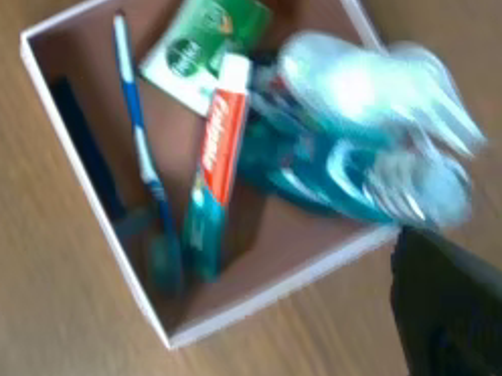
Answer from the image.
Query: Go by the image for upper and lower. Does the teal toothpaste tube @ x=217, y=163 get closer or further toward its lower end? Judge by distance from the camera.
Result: Further
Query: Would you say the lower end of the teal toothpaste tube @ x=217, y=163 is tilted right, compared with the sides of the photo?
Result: Nope
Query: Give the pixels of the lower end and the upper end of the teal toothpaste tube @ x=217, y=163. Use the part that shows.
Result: x=194, y=277 and x=239, y=55
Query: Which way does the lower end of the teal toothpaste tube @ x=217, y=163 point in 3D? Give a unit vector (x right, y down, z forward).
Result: x=-0.22, y=0.96, z=0.17
